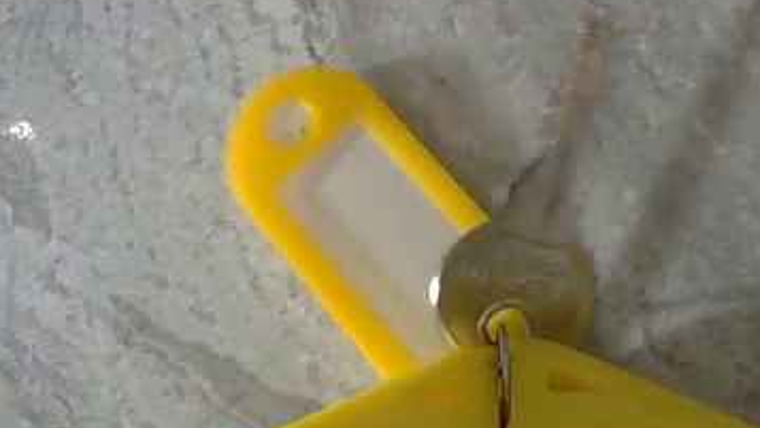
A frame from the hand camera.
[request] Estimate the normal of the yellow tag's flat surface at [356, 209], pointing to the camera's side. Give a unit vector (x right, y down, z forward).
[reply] [-0.36, -0.04, -0.93]
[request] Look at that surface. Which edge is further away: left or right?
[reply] the left edge
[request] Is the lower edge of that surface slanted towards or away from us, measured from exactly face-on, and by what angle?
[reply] 3 deg towards us
